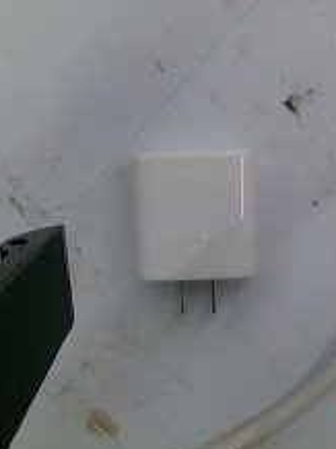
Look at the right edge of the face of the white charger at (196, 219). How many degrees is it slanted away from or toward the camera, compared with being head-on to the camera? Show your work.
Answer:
Normal (right, down, forward): (-0.10, -0.02, -0.99)
Result: 2 degrees toward.
